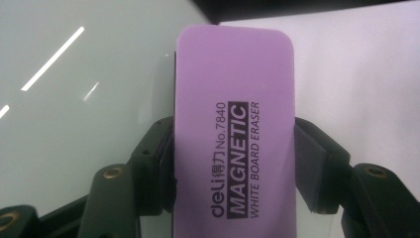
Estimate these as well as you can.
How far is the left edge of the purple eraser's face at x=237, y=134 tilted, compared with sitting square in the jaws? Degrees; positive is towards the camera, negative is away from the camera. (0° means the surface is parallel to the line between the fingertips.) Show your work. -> Normal (right, down, forward): [0.06, -0.08, -0.99]
Line between the fingertips: [1.00, 0.01, 0.00]
Result: 3
